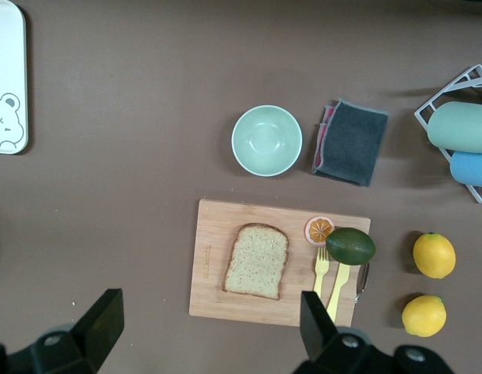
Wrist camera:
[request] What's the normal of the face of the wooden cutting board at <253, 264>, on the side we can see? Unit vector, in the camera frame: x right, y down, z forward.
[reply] x=0.02, y=0.15, z=-0.99
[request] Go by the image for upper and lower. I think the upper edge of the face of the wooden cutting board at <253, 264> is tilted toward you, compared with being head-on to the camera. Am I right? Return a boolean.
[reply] true
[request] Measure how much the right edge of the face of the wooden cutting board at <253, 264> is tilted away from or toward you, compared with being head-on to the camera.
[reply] 3 degrees away
